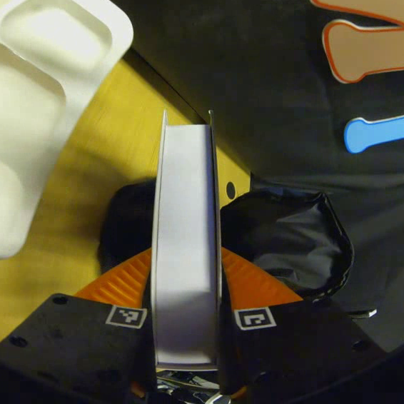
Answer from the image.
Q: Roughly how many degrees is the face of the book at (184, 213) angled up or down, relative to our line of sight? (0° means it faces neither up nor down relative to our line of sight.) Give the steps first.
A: Normal (right, down, forward): [0.04, -0.31, -0.95]
Result: Up by 15°.
